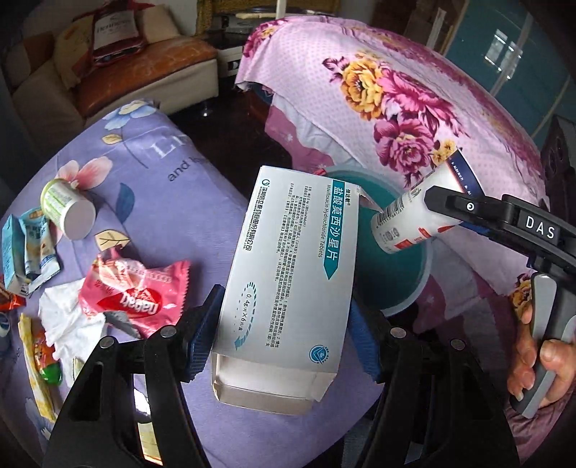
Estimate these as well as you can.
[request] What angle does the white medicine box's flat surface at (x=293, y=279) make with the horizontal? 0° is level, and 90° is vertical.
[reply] 4 deg.
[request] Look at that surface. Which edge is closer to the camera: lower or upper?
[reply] Lower.
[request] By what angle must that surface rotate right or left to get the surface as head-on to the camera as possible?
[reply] Turn it 5 deg left.
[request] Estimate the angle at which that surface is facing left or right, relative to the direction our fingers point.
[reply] 2 deg right.
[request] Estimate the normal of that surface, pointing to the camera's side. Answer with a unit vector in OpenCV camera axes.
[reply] (0.07, -0.39, -0.92)
